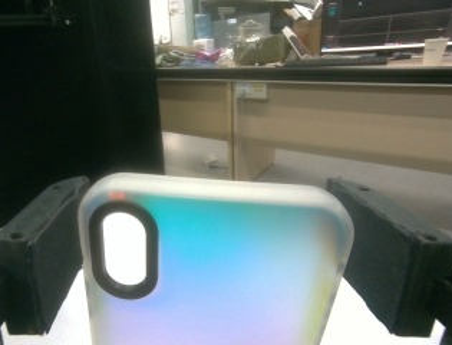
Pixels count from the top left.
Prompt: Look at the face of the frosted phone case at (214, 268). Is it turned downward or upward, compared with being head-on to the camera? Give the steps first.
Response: Normal (right, down, forward): x=0.08, y=0.28, z=-0.96
Result: down

